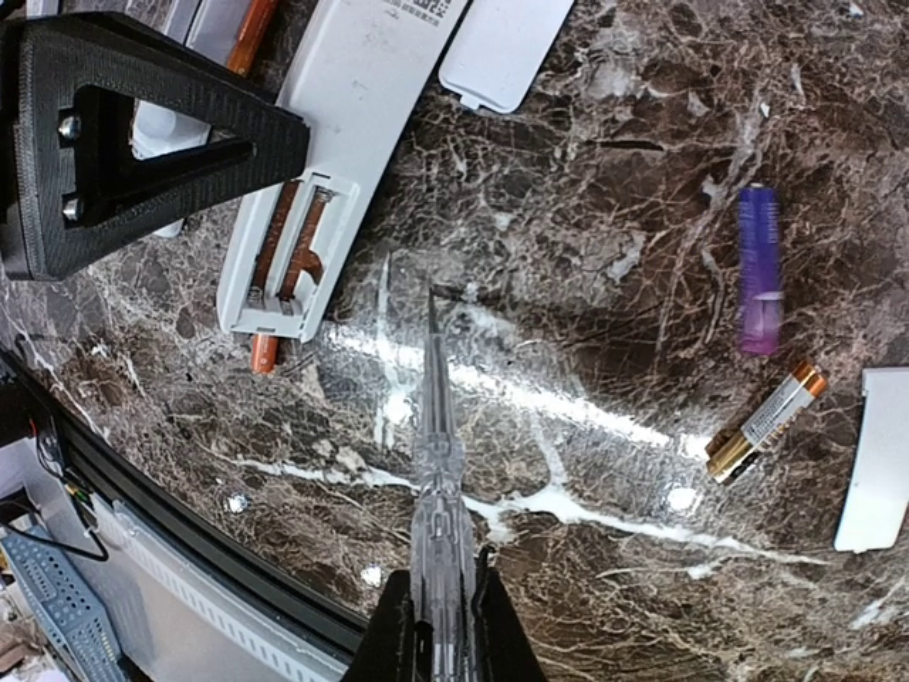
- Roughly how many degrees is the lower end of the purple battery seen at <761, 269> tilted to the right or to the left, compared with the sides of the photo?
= right by 1°
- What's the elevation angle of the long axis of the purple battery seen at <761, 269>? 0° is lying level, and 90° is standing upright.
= 1°
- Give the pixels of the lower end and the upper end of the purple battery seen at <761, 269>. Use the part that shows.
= <760, 354> and <756, 185>
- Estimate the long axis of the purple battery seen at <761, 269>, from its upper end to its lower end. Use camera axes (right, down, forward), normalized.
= x=0.11, y=0.97, z=0.21
